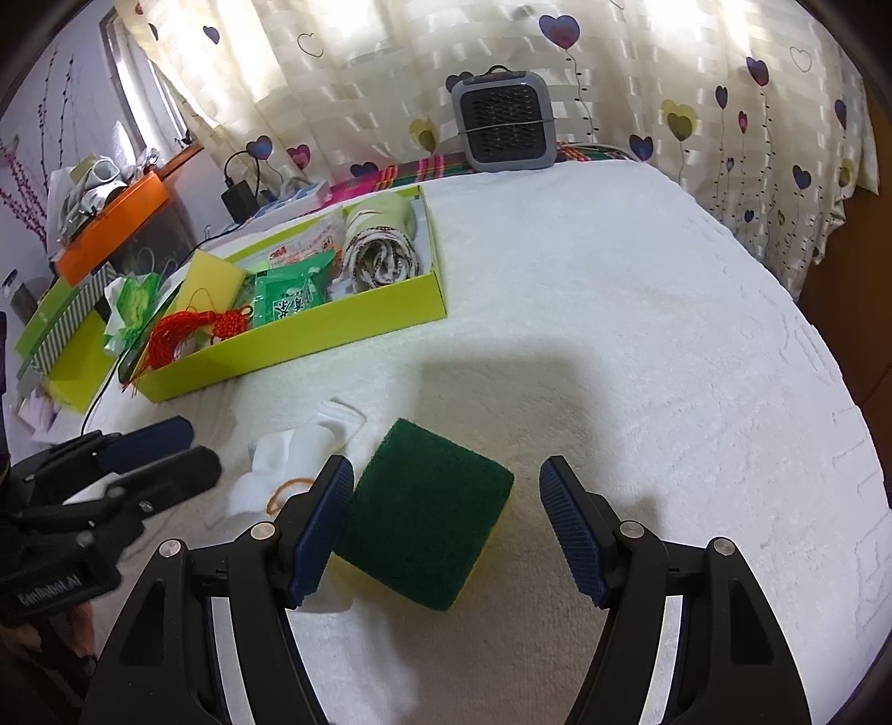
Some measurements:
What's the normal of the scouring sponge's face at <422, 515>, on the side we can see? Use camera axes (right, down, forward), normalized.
(-0.06, -0.46, -0.89)
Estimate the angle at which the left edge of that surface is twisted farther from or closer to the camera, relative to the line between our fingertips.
4 deg farther
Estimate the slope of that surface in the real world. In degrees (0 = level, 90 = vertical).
16 deg
